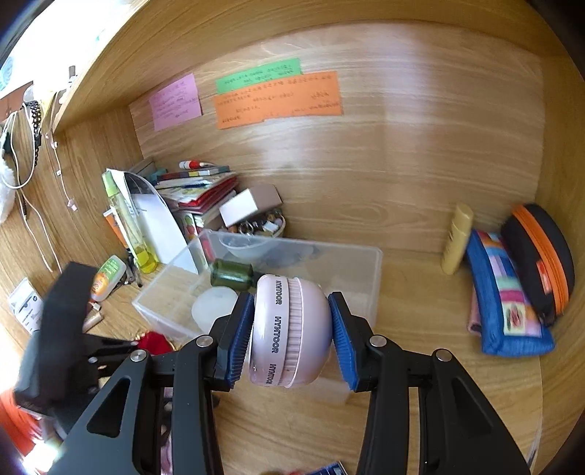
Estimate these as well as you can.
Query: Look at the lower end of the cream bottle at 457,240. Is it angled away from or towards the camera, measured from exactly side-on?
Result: Away.
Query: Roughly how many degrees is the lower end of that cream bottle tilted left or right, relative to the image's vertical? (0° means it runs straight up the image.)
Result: 15 degrees left.
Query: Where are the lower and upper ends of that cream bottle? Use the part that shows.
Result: 446,275 and 465,204
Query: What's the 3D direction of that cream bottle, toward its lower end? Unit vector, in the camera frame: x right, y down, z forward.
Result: x=0.15, y=0.84, z=0.52
